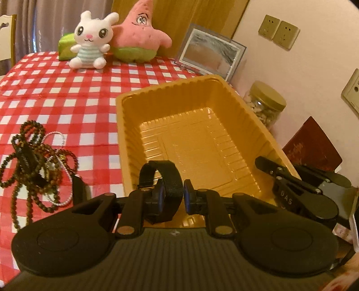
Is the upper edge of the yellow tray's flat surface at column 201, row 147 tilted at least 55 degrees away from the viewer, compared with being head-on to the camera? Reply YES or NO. NO
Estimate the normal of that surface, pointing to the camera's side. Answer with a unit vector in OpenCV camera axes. (-0.02, -0.58, -0.82)
